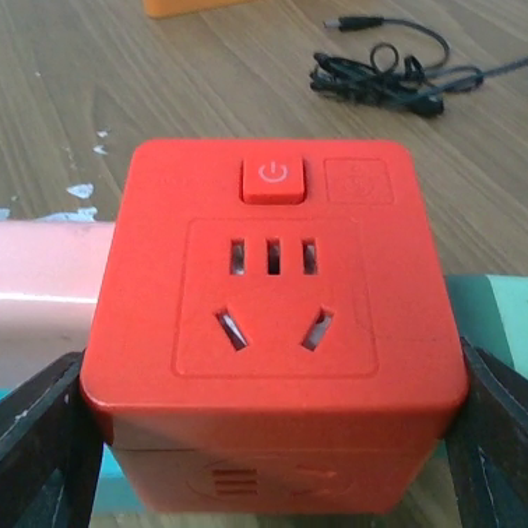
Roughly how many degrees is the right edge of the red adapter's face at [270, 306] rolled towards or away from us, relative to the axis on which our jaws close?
Away by 2 degrees
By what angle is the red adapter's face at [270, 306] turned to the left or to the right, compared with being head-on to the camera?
Right by 2 degrees
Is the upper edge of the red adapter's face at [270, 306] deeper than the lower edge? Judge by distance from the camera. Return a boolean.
True
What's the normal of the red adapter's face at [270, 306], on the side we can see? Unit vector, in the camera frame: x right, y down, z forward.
(0.02, -0.56, -0.83)
